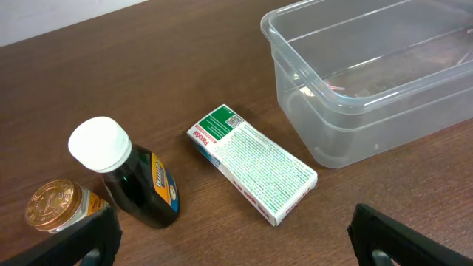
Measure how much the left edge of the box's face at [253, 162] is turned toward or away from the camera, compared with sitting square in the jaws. 10 degrees away
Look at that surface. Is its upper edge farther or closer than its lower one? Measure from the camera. farther
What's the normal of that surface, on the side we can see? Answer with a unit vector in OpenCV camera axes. [-0.16, -0.55, -0.82]
